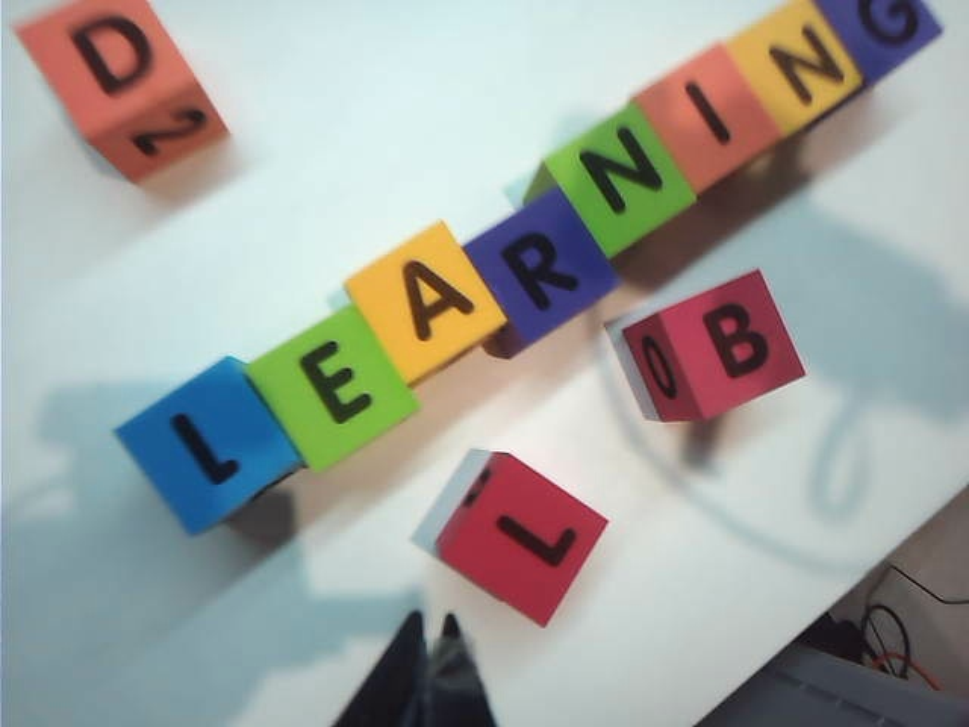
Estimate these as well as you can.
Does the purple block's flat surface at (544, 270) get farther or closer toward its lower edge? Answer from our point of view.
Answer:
closer
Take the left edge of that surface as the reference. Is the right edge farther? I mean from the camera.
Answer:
yep
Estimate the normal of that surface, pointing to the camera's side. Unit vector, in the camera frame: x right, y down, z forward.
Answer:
(0.12, -0.08, -0.99)
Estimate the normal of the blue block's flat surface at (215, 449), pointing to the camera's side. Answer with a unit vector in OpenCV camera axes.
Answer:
(0.10, -0.09, -0.99)
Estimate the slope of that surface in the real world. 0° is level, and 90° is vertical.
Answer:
1°
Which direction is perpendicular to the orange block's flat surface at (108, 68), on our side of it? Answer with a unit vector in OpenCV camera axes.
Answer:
(0.12, -0.05, -0.99)
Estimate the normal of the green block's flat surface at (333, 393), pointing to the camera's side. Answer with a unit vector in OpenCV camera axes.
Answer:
(0.11, -0.09, -0.99)
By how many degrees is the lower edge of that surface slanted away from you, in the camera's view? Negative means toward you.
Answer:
-3
